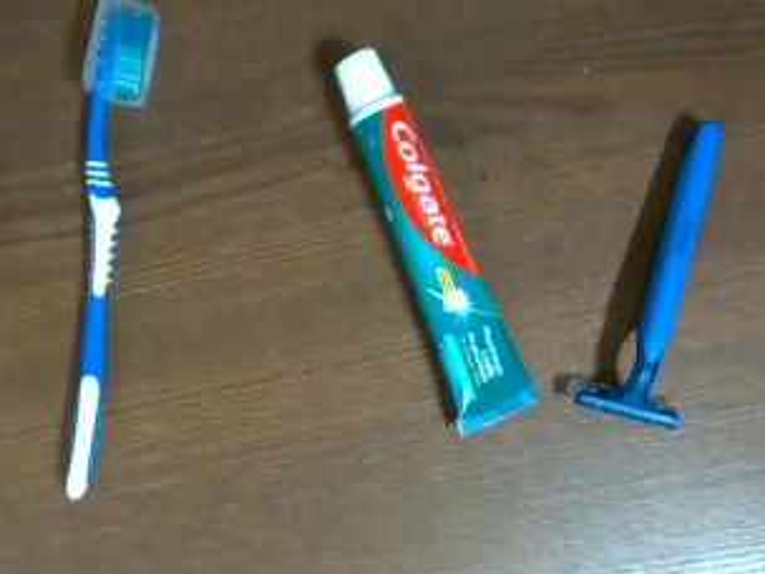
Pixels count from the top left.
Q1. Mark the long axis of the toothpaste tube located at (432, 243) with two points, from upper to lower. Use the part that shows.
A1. (354, 54) and (505, 419)

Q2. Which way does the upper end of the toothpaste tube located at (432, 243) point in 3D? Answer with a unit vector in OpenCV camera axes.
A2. (-0.40, -0.91, -0.03)

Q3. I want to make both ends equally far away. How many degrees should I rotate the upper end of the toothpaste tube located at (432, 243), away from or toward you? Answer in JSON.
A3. {"turn": "none", "degrees": 0}

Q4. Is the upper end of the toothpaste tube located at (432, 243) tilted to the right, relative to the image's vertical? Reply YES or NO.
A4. NO

